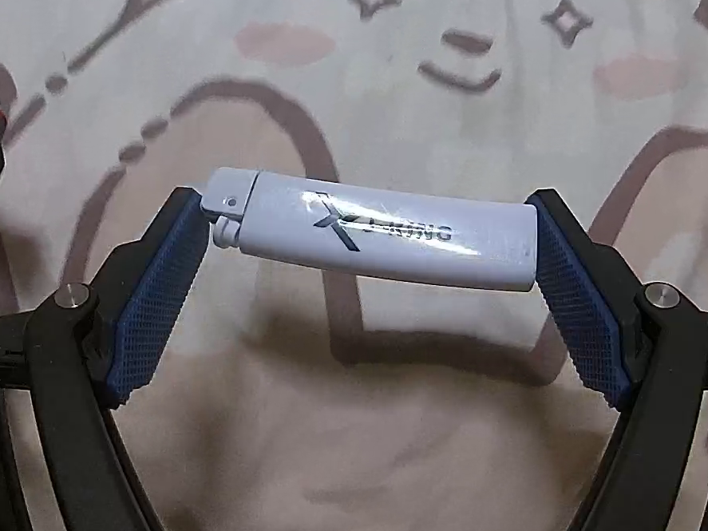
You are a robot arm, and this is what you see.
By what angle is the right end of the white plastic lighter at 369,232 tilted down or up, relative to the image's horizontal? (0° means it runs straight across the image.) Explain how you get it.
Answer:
Ends: right 538,254; left 202,196
Result: Down by 10°.
